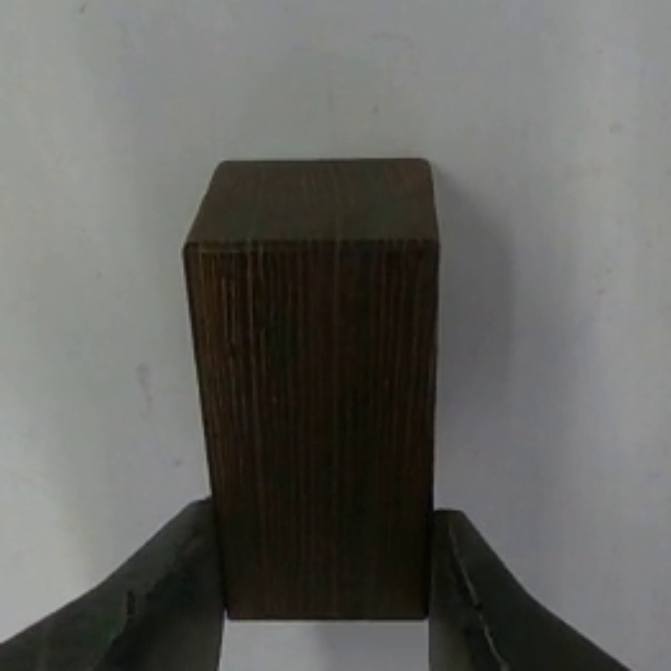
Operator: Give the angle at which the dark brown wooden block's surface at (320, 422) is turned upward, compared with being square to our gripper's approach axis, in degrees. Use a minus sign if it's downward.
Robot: 17
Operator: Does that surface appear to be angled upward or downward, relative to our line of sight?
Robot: Down
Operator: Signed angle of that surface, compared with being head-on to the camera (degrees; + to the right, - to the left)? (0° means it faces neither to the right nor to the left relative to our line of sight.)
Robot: -3
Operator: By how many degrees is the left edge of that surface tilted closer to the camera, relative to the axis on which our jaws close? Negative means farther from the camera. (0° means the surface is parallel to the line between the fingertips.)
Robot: 0
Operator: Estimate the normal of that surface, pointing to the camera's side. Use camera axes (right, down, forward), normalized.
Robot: x=-0.03, y=0.48, z=-0.87
